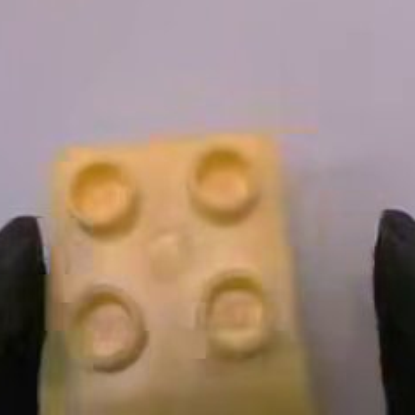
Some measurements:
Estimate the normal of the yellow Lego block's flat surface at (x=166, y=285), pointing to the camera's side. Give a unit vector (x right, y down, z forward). (-0.04, -0.21, -0.98)
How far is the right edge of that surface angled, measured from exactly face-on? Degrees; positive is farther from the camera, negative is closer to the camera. -6
